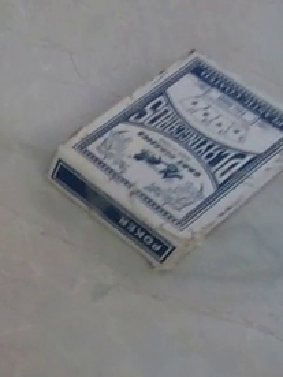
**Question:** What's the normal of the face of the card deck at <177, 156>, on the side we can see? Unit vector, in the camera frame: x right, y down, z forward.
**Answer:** (0.36, -0.60, -0.72)

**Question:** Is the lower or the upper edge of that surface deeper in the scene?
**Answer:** upper

